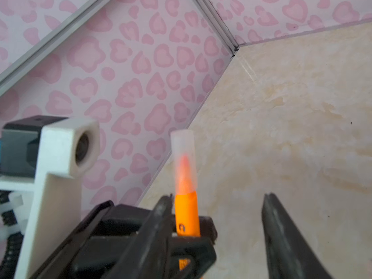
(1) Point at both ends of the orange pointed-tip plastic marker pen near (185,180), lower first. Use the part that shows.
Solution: (189,238) and (182,129)
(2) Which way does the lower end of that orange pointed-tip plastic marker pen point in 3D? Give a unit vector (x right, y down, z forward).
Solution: (0.08, 0.99, 0.07)
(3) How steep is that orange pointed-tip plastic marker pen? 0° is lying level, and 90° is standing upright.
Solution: 40°
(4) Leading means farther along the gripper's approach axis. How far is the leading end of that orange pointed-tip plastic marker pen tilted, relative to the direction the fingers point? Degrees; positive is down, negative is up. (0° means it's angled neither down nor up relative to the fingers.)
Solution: -54
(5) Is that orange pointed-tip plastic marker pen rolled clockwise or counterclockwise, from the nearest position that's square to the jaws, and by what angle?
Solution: counterclockwise by 6°
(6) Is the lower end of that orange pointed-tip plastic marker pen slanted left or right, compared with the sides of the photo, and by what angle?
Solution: right by 3°
